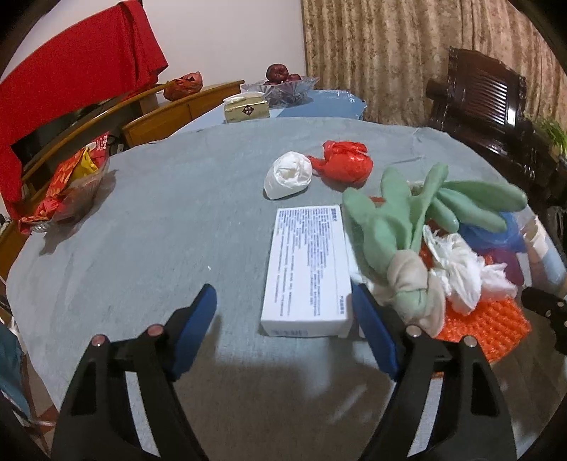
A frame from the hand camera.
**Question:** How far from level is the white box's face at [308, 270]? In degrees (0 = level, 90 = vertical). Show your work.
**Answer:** Normal (right, down, forward): (-0.15, -0.69, -0.70)
Up: (-0.12, -0.71, -0.70)
Result: 2 degrees

